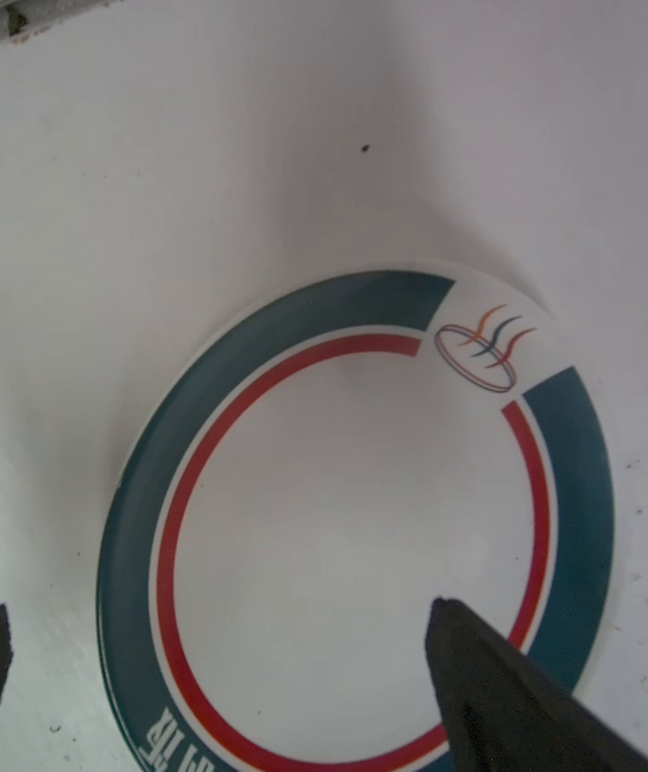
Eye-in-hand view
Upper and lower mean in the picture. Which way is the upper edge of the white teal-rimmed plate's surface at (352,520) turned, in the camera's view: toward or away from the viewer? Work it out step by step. Normal (right, down, forward): [0.43, 0.09, -0.90]
Result: Toward
